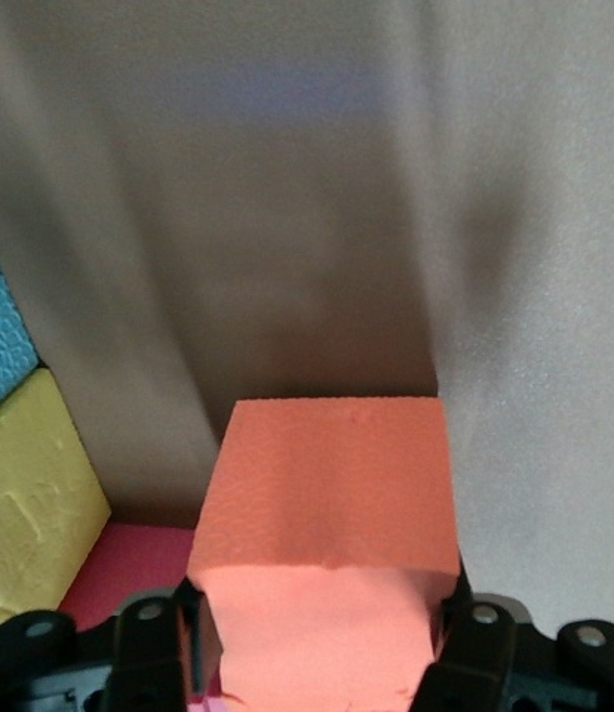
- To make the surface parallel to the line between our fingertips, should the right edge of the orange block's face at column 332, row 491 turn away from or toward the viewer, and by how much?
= 0 deg
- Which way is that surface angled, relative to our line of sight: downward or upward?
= up
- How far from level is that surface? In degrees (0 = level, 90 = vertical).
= 88 deg
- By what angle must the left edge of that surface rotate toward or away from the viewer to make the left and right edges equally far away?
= turn it 5 deg toward the viewer
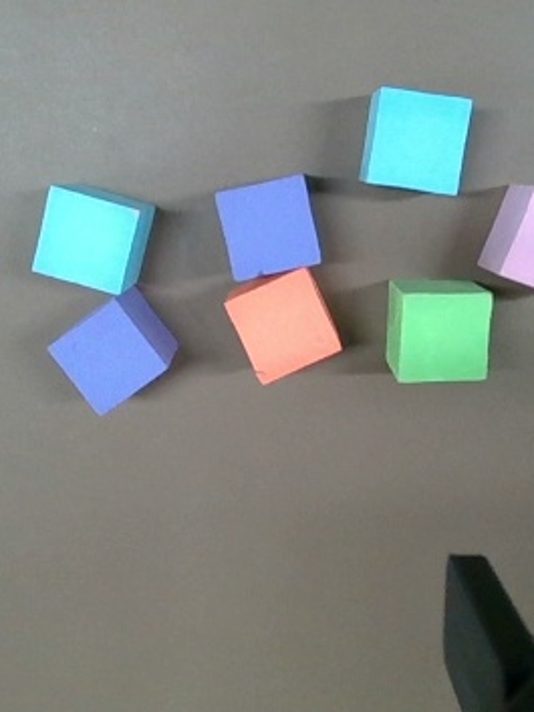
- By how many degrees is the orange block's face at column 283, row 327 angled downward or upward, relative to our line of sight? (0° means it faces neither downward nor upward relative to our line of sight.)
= 12 deg down
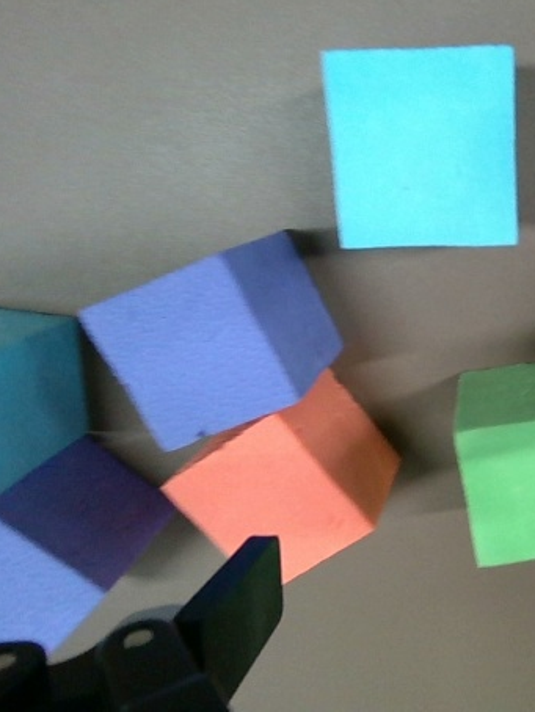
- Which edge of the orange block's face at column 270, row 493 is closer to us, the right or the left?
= right
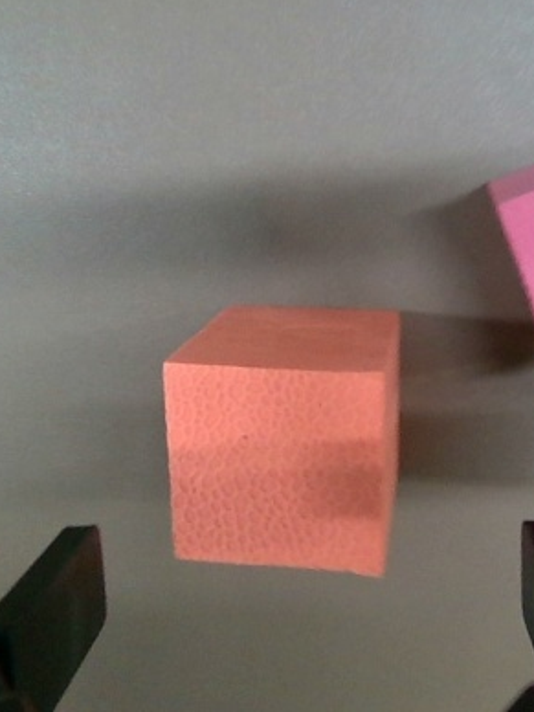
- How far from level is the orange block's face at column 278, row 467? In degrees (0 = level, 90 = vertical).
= 1 deg
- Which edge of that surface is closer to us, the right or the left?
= right
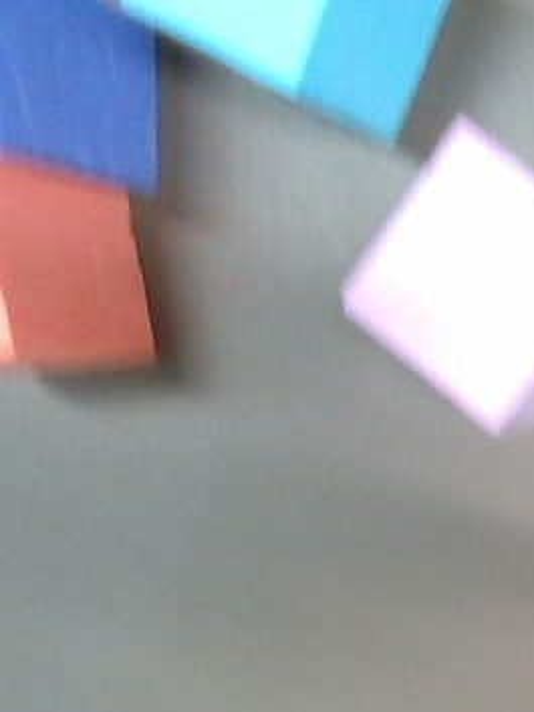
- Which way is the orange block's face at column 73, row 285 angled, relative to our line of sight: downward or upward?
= up
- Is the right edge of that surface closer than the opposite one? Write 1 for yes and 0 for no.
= 0
